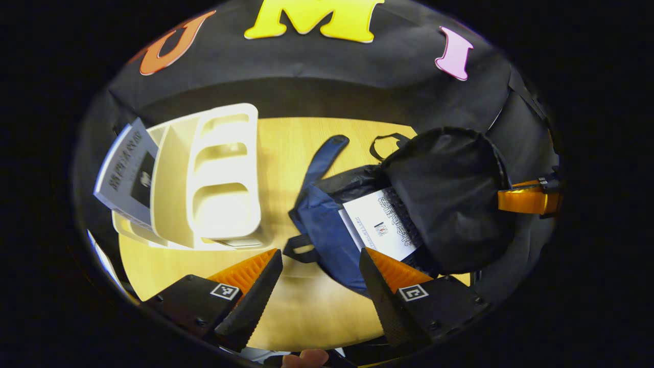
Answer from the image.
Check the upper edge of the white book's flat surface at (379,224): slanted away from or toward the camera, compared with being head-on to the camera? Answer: away
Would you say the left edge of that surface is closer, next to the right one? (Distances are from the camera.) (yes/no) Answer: yes
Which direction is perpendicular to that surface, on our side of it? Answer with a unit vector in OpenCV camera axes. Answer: x=0.19, y=-0.44, z=-0.87
